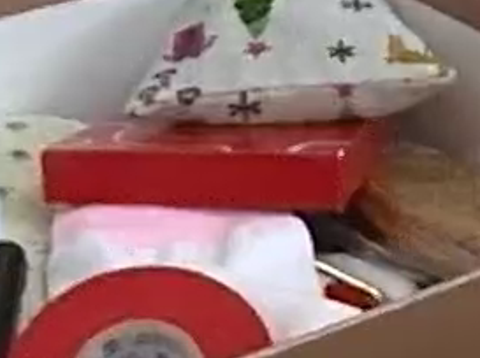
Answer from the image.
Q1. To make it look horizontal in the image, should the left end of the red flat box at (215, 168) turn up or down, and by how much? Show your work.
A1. Ends: left (41, 166); right (389, 174)
Result: turn it 1° down

